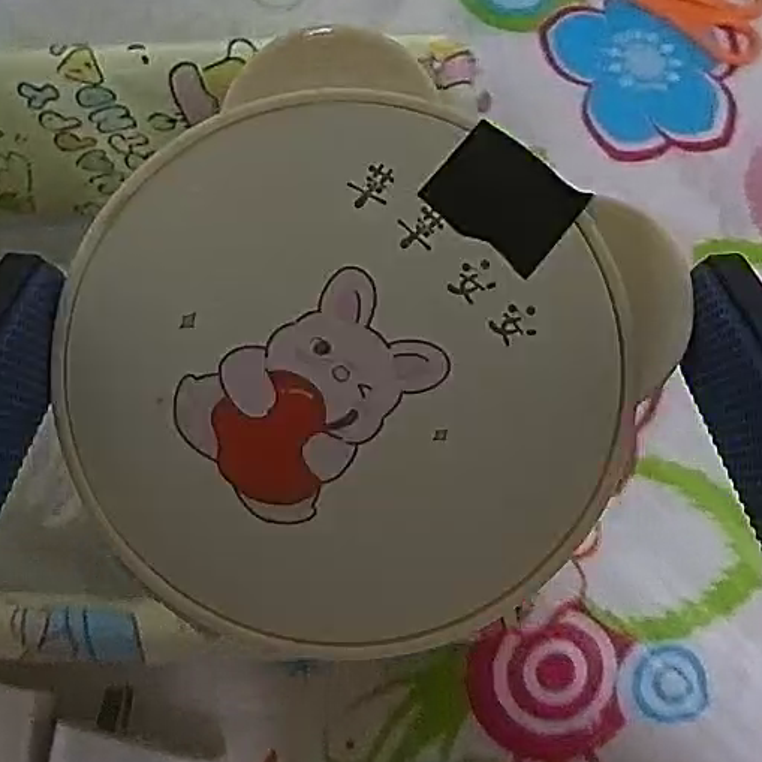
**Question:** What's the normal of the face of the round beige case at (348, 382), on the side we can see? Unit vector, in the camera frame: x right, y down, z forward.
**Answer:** [-0.01, 0.04, -1.00]

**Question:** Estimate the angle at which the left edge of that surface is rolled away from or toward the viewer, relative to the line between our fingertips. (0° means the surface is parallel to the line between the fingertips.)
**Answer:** 1° away

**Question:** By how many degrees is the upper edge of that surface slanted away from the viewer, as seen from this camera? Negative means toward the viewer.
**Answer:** -3

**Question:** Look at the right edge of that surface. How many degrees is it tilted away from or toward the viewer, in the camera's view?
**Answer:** 3° toward

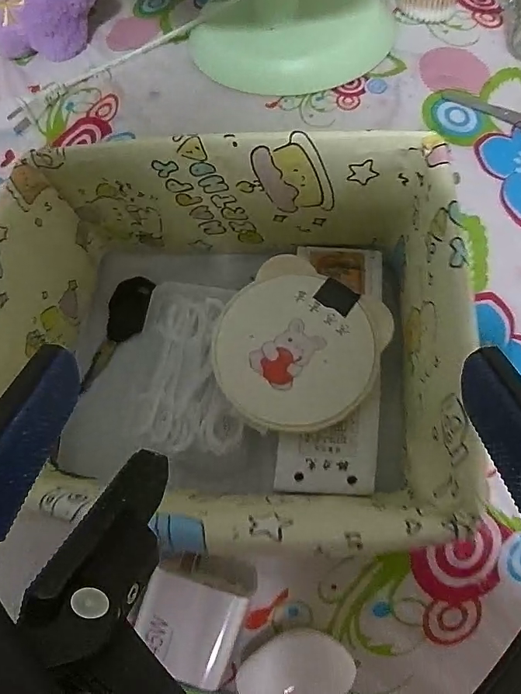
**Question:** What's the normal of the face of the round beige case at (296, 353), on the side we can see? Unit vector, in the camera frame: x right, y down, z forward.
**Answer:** [-0.05, -0.27, -0.96]

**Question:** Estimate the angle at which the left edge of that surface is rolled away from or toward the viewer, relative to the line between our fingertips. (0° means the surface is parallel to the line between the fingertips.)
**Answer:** 2° away

